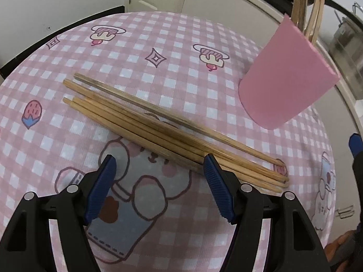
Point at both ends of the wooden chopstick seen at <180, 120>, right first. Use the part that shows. <284, 166> and <74, 75>
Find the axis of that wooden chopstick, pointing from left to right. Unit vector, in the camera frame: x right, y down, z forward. x=0.91, y=0.39, z=0.11
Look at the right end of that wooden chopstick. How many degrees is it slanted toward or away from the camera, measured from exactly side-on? Away by 6°
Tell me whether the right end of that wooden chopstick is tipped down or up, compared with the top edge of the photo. Down
